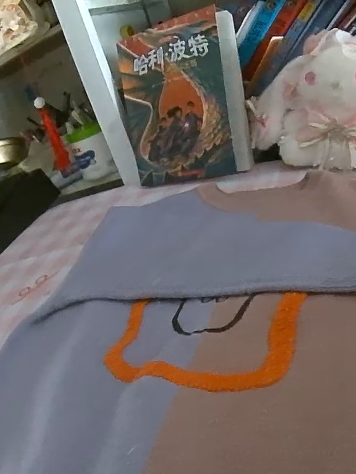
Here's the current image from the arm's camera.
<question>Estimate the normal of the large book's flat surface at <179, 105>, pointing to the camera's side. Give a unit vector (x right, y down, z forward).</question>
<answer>(-0.61, 0.30, -0.73)</answer>
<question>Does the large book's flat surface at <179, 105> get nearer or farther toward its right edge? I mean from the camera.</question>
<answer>nearer</answer>
